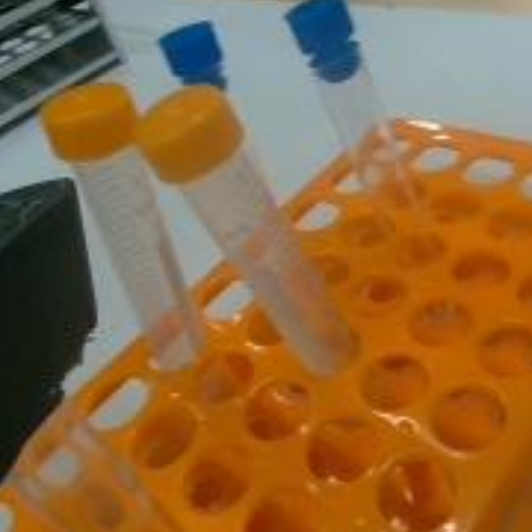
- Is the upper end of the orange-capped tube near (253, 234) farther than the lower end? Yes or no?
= No
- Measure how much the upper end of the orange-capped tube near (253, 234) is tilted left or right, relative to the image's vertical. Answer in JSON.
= {"direction": "left", "degrees": 33}
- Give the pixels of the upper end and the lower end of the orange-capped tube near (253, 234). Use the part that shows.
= (165, 97) and (340, 369)
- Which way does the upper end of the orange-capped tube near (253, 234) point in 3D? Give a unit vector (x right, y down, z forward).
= x=-0.42, y=-0.64, z=-0.64
